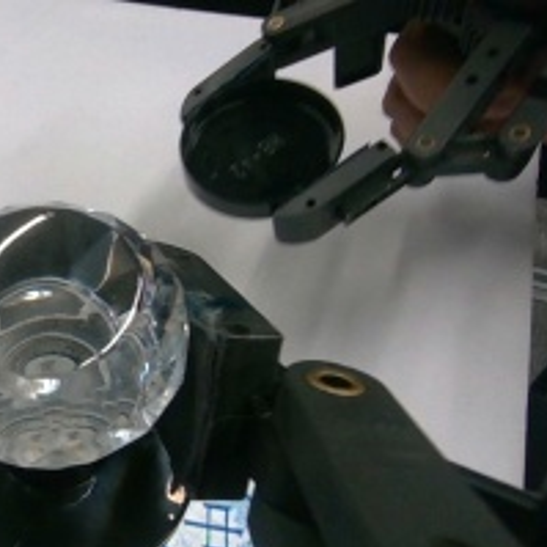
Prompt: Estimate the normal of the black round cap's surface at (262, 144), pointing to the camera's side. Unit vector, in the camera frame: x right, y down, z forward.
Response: x=0.13, y=-0.34, z=-0.93

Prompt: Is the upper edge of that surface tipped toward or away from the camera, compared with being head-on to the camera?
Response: away

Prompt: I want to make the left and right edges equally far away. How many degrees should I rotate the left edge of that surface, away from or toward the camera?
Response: turn it away from the camera by 6°

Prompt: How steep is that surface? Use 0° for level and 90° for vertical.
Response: 26°

